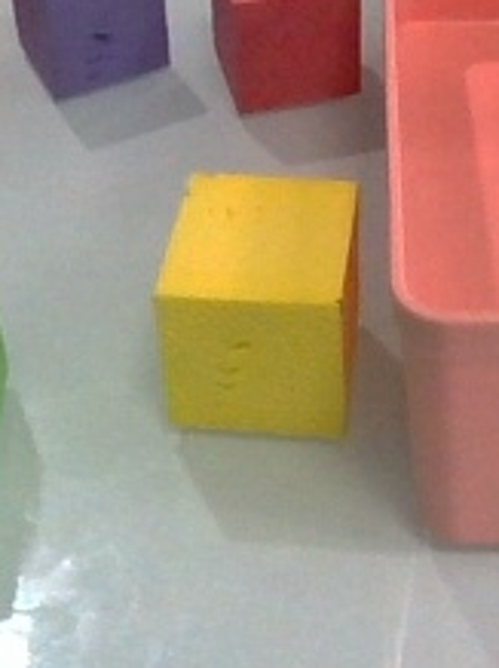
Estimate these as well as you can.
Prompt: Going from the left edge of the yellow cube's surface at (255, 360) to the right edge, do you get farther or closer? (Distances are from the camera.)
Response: closer

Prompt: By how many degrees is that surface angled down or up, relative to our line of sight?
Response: 47 deg down

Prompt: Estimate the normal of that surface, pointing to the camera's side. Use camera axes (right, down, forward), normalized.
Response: (-0.15, 0.71, -0.69)

